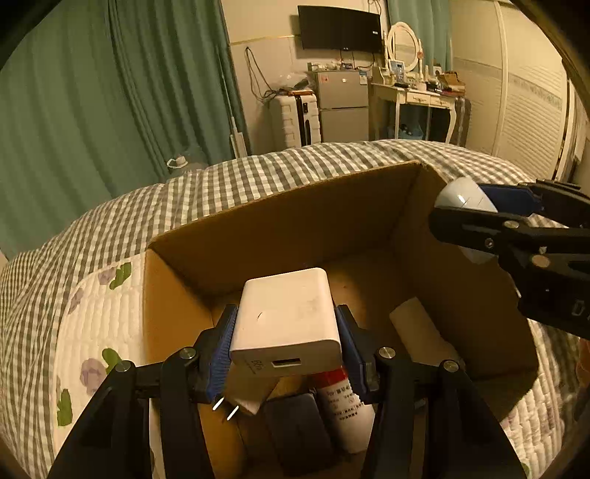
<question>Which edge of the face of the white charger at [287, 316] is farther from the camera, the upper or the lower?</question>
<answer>The upper edge.</answer>
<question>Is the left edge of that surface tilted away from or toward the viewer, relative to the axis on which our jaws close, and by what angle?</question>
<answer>11 degrees away from the viewer.</answer>
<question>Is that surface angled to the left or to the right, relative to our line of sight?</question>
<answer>To the left.</answer>
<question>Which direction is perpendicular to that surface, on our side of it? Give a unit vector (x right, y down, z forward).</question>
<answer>[-0.17, -0.86, -0.48]</answer>
